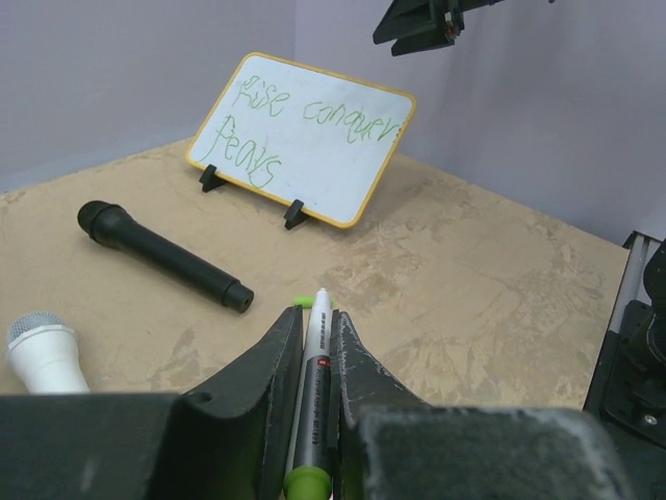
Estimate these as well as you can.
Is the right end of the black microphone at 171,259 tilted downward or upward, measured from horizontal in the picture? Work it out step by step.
Ends: right 251,303; left 80,209
Result: Down
